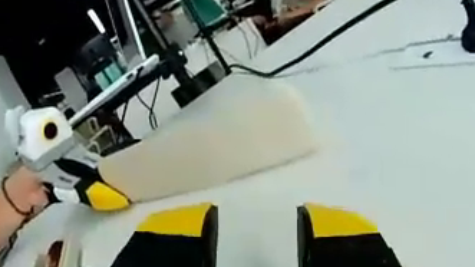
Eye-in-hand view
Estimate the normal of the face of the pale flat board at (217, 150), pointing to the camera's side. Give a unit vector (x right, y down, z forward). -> (-0.32, 0.44, -0.84)
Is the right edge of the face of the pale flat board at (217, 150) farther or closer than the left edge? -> closer
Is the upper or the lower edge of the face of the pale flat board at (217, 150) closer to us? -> upper
